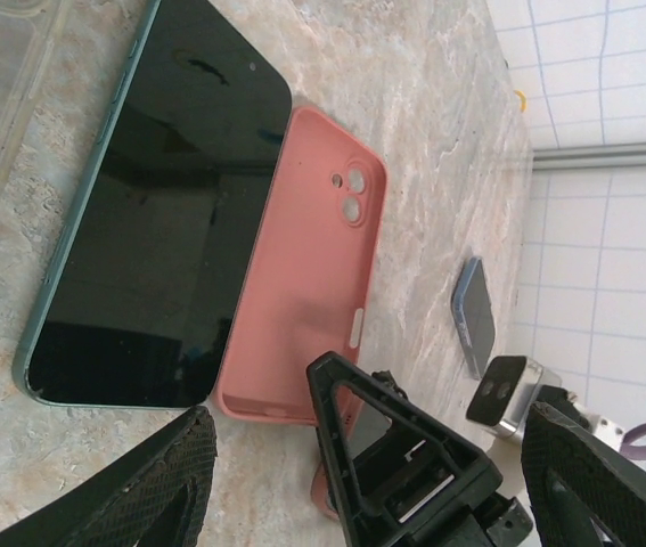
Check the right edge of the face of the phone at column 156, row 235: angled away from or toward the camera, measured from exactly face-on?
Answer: away from the camera
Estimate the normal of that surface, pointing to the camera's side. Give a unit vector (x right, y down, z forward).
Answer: x=0.81, y=0.09, z=-0.59
